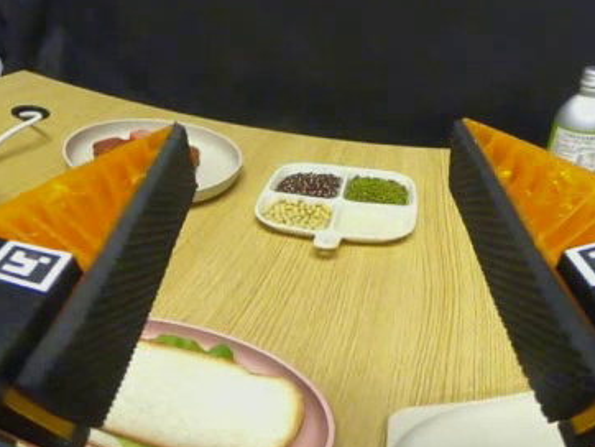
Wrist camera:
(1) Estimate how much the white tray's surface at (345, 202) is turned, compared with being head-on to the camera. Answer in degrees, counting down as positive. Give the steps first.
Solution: Normal (right, down, forward): [0.04, -0.77, -0.64]
Result: -53
